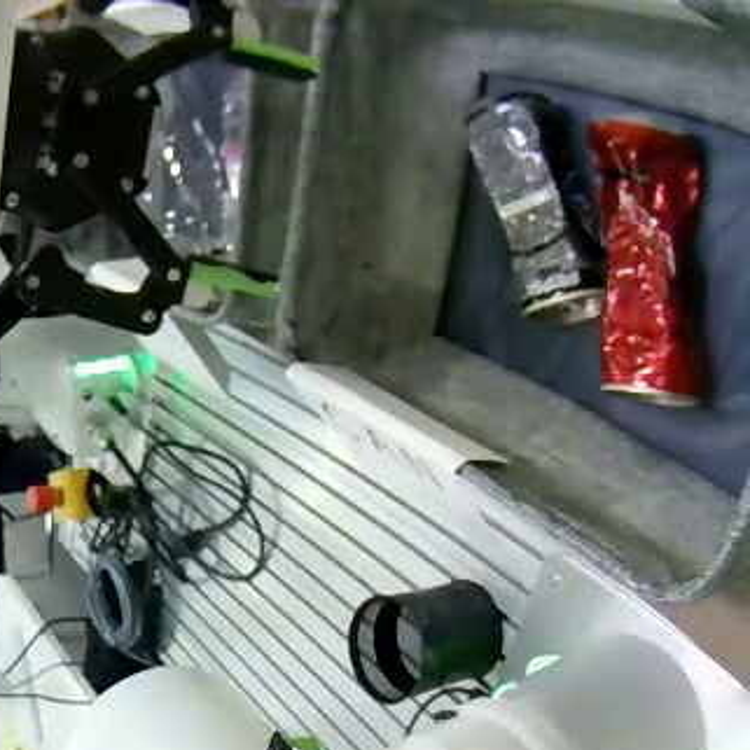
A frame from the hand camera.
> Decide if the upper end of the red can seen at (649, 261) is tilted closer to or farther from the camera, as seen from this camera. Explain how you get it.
Ends: upper (639, 120); lower (647, 402)
Axis, lower to upper (right, down, forward): [0.07, -0.99, 0.08]
Result: Farther.
